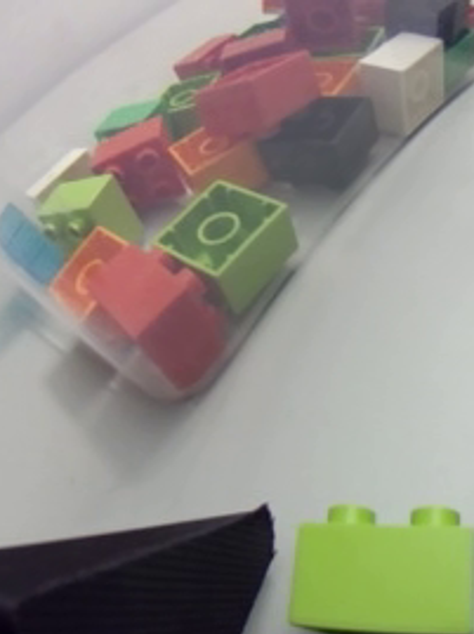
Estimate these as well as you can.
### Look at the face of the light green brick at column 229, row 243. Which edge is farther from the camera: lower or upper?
the lower edge

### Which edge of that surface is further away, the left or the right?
the right edge

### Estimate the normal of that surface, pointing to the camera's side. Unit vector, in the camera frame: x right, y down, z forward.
[0.73, 0.31, -0.61]

